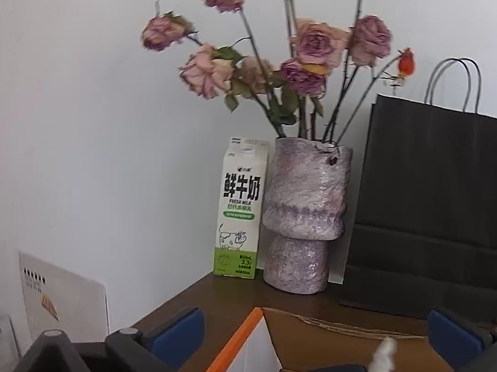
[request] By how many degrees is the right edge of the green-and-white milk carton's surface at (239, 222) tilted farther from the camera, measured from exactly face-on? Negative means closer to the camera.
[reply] -8
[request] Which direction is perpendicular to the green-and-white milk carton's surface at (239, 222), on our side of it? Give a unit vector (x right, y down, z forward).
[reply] (-0.11, 0.06, -0.99)
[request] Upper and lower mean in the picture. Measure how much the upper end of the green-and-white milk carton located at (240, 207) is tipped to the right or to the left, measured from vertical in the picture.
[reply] 7° right.
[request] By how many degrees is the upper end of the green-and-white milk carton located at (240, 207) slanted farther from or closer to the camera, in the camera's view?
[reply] 8° closer.
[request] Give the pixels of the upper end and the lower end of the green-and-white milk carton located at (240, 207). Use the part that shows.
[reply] (249, 138) and (233, 276)
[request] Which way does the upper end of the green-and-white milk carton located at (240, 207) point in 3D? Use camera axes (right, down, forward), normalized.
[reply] (0.12, -0.99, -0.06)
